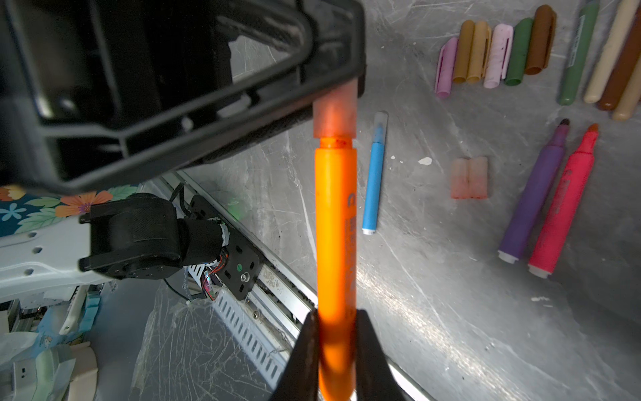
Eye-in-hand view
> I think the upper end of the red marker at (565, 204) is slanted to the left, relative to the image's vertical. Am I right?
No.
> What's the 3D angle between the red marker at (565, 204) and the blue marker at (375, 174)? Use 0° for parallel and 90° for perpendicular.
16°.
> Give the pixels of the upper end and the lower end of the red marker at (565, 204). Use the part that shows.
(595, 124) and (538, 276)
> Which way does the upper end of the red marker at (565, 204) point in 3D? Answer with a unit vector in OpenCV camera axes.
x=0.36, y=-0.93, z=-0.07
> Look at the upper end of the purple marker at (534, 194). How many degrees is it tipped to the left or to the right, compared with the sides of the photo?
Right by 23°.
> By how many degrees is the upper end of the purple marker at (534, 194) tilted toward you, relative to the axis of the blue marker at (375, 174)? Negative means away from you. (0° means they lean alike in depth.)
-3
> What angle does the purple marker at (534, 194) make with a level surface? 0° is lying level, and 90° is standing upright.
0°.
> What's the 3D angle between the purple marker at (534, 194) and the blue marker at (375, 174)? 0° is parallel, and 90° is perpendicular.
18°.
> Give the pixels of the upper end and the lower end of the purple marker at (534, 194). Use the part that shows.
(567, 118) and (506, 261)
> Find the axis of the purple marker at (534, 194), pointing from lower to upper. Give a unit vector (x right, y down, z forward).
x=0.39, y=-0.92, z=-0.08
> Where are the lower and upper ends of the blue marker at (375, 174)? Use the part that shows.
(368, 235) and (382, 111)
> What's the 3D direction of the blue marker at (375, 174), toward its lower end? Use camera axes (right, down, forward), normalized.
x=-0.14, y=0.99, z=-0.08
